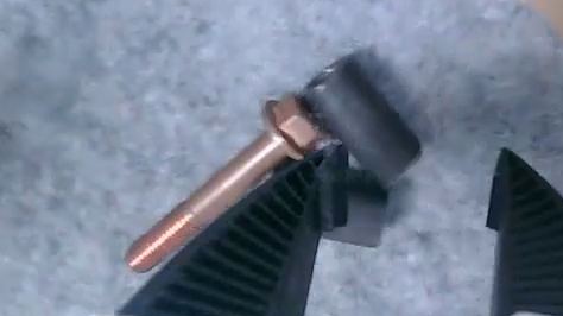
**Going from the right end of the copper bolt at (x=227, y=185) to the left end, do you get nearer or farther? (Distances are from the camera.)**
Farther.

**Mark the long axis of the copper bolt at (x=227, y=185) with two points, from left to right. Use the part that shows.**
(x=130, y=267) and (x=311, y=114)

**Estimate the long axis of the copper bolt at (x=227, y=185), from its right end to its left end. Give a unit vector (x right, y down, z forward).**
(-0.68, 0.57, 0.46)

